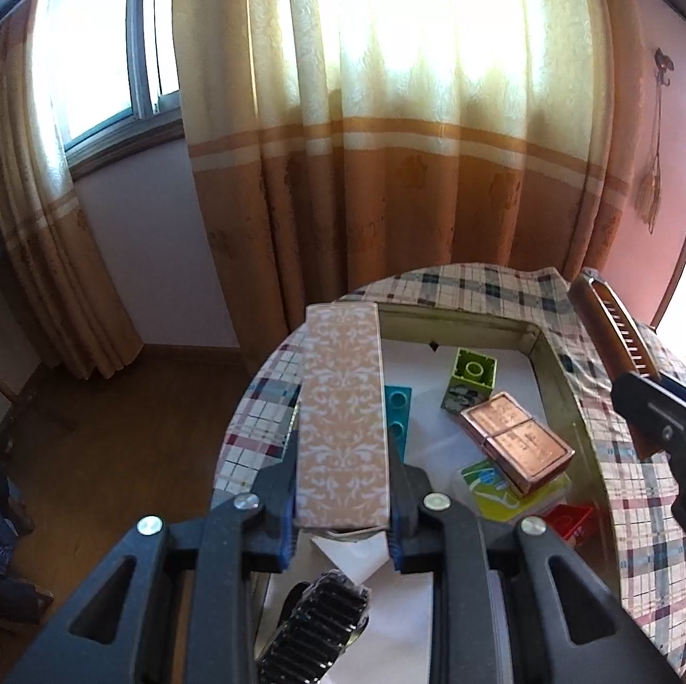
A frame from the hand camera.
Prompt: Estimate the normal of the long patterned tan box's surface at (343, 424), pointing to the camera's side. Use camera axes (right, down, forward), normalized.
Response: x=-0.08, y=-0.57, z=-0.82

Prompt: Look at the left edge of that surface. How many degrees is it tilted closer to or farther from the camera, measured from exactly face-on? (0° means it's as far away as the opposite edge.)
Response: 5 degrees farther from the camera

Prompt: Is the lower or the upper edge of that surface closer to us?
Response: the lower edge

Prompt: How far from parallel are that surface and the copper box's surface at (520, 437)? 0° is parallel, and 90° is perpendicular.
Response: 28 degrees

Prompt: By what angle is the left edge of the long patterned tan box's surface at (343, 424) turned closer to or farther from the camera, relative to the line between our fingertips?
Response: 6 degrees farther from the camera

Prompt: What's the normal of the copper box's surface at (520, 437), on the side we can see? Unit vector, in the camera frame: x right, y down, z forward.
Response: x=-0.16, y=-0.88, z=-0.46

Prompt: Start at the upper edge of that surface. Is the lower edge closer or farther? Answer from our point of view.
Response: closer

